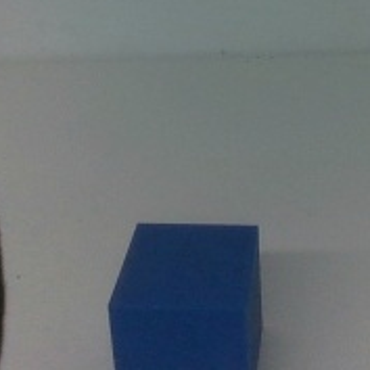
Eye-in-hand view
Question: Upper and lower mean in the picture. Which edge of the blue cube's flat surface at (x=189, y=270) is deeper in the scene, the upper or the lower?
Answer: The upper edge

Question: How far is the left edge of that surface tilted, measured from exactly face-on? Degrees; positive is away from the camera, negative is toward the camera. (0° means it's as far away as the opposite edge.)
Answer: 6

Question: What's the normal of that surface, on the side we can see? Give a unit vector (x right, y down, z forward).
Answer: (-0.07, -0.83, -0.55)

